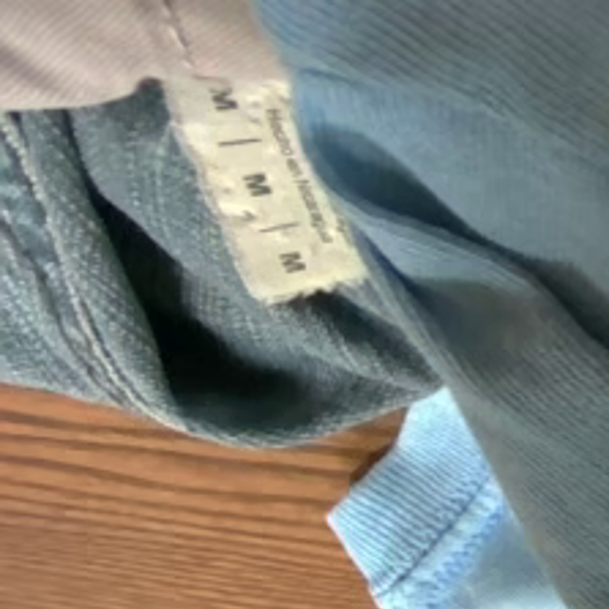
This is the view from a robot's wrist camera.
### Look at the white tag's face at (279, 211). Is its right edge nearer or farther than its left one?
nearer

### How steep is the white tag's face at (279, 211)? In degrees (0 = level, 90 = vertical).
28 degrees

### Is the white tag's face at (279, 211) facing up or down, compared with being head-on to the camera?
down

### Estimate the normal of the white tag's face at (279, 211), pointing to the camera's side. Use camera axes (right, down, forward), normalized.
x=-0.14, y=0.50, z=-0.85

